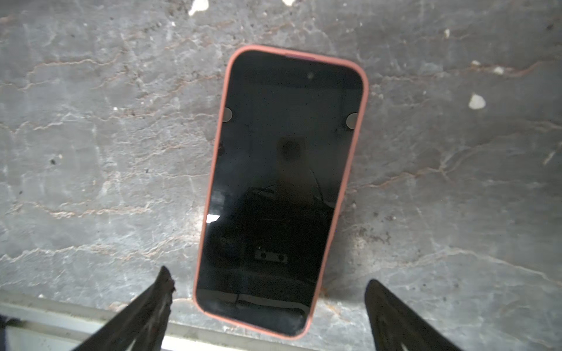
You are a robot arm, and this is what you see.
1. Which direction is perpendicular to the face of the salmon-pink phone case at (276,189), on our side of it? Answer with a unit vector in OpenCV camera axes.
x=-0.06, y=0.12, z=-0.99
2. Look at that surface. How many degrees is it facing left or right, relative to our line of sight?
5° left
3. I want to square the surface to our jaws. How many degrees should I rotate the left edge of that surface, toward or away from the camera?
Turn it 8° toward the camera
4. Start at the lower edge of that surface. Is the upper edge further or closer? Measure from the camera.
Closer
